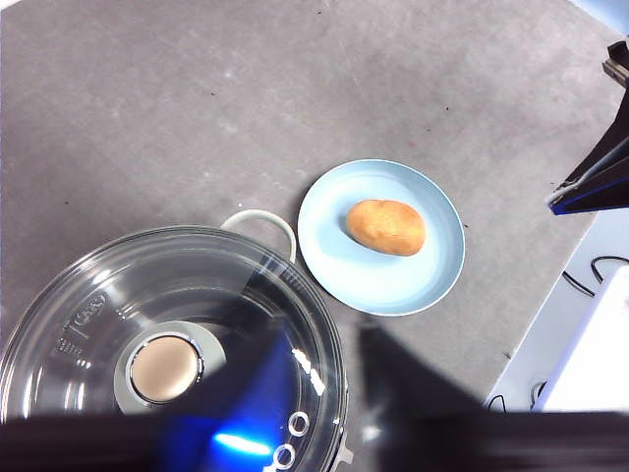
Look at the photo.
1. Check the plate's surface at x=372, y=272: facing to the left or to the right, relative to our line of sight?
to the right
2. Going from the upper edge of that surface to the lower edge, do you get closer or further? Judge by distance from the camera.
closer
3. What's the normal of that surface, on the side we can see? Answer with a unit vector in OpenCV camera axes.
[0.11, -0.40, -0.91]
